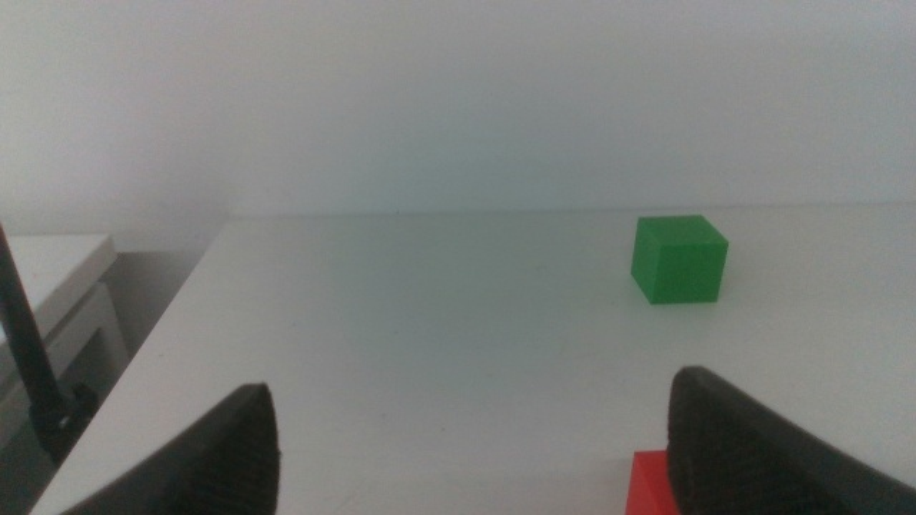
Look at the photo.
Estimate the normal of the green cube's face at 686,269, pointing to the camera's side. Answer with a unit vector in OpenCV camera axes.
[0.04, 0.49, -0.87]
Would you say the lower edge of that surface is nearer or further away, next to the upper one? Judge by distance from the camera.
Further away.
